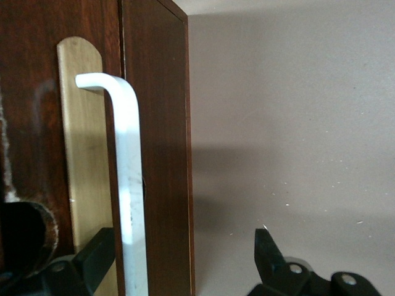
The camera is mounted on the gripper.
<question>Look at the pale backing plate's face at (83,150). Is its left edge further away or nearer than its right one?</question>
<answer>Nearer.</answer>
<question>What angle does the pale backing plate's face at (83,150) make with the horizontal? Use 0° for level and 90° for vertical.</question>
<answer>89 deg.</answer>
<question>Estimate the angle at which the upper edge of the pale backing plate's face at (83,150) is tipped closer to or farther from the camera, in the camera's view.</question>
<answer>0 deg.</answer>
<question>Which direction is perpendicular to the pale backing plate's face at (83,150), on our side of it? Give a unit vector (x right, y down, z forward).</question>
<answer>[0.92, 0.00, -0.40]</answer>
